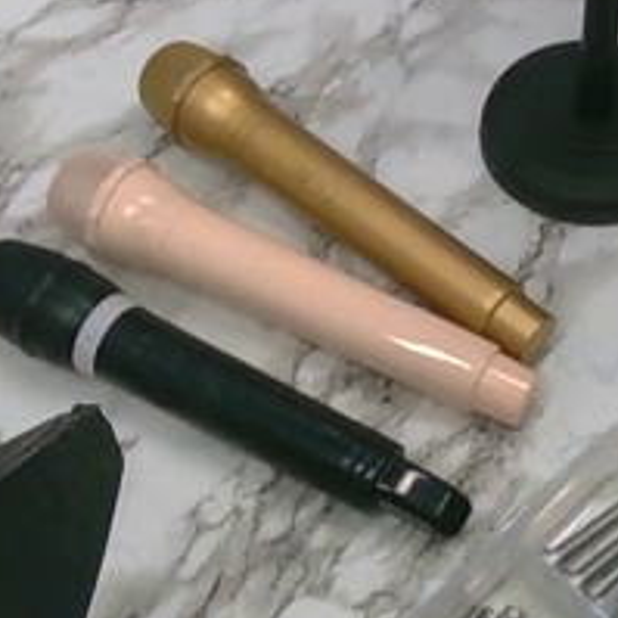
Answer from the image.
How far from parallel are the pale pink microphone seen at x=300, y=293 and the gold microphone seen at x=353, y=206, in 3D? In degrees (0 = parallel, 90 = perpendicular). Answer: 13 deg.
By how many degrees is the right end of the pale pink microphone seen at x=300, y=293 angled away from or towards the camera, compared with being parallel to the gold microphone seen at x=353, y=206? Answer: Away from the camera by 4 deg.
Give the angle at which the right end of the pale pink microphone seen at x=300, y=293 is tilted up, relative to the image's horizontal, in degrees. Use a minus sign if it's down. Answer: -25
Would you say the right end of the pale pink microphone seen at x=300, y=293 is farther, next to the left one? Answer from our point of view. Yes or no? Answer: No.
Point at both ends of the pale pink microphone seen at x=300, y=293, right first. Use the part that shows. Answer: x=533, y=400 and x=53, y=179
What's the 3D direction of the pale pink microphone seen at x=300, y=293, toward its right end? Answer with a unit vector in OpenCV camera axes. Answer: x=0.86, y=0.40, z=-0.31
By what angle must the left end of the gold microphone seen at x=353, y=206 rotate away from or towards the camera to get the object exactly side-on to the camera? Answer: Turn it towards the camera by 25 deg.
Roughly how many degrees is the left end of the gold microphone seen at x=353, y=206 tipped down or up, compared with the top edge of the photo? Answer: Up by 36 deg.
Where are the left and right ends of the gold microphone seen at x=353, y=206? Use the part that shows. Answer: x=149, y=59 and x=547, y=345
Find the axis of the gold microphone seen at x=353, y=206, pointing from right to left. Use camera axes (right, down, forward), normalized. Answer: x=-0.73, y=-0.56, z=0.39
